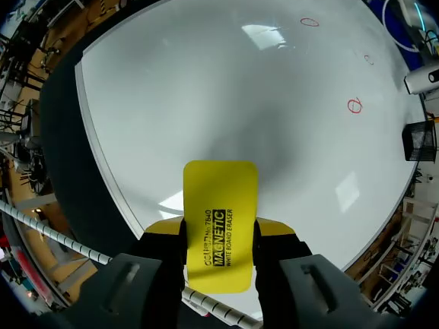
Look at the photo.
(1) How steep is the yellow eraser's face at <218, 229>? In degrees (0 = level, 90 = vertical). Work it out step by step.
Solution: Normal (right, down, forward): (0.03, -0.04, -1.00)
Up: (0.02, 0.06, -1.00)
Result: 6°
